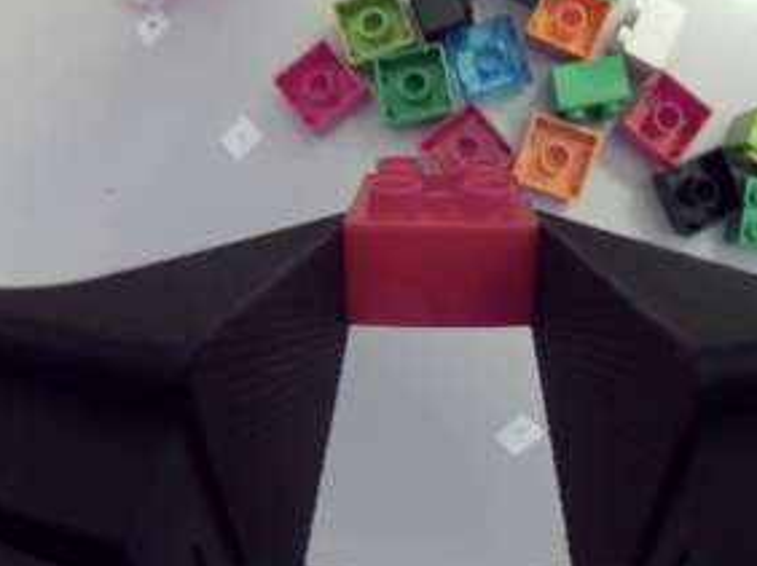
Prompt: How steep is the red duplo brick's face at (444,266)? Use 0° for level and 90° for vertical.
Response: 20°

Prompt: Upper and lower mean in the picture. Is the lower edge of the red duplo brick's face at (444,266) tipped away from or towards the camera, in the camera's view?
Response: Away

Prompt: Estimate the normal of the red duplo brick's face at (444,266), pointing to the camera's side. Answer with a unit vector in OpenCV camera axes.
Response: x=-0.09, y=0.45, z=-0.89

